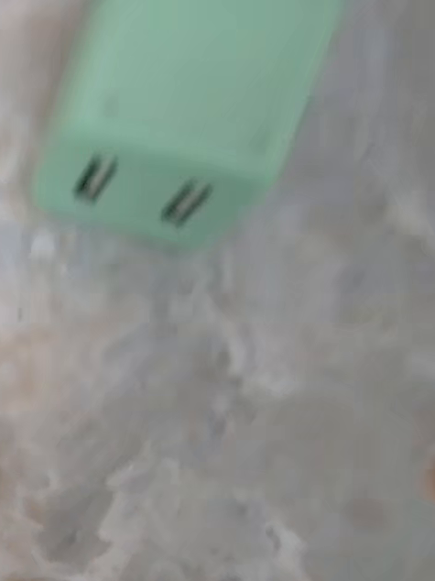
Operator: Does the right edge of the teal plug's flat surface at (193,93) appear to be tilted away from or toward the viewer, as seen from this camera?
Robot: Away from the viewer
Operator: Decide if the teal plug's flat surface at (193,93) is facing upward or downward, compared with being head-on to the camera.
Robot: Upward
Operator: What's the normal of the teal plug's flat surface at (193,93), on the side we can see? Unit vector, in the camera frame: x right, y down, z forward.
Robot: [0.44, -0.28, -0.85]
